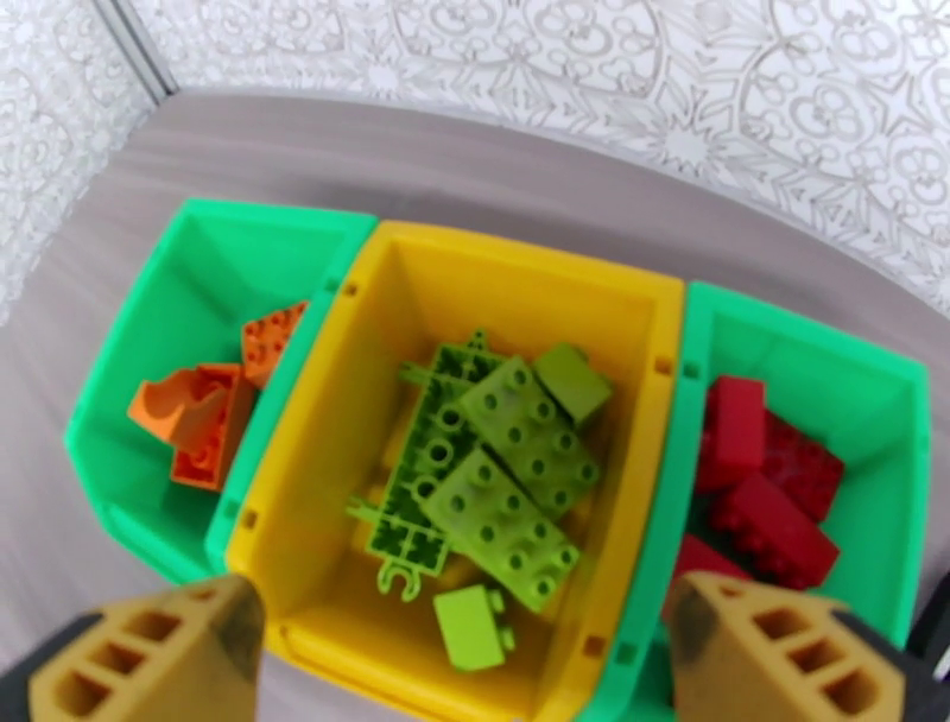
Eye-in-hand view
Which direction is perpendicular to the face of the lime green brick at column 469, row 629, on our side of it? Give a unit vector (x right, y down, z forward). x=-0.13, y=-0.37, z=-0.92
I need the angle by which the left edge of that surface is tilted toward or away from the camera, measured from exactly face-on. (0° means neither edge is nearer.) Away by 8 deg
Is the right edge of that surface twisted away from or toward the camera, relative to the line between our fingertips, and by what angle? Toward by 8 deg
